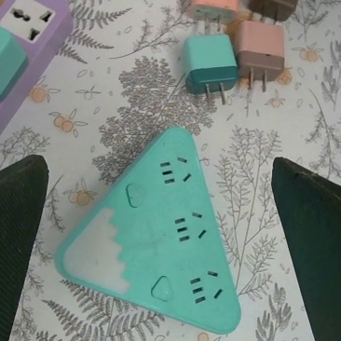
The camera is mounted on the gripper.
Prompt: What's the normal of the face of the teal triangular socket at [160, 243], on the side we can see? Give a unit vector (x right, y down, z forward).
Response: (0.34, -0.16, -0.92)

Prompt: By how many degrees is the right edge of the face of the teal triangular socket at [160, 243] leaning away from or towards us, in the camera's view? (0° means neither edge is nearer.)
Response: Away by 19 degrees.

